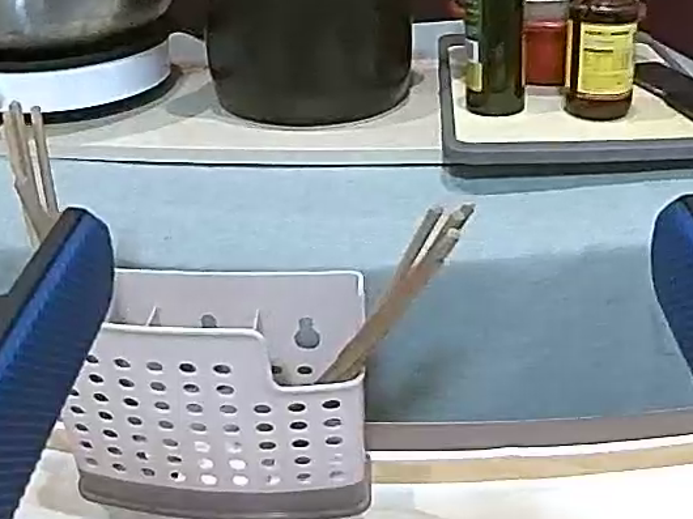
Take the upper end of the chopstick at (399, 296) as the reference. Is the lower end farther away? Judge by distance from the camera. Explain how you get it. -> Ends: lower (329, 389); upper (467, 201)
Axis, upper to lower (right, down, forward): x=-0.36, y=0.59, z=0.72
Result: yep
